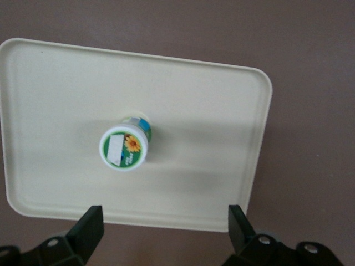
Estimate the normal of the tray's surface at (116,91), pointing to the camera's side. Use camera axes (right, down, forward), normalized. (0.03, 0.23, -0.97)
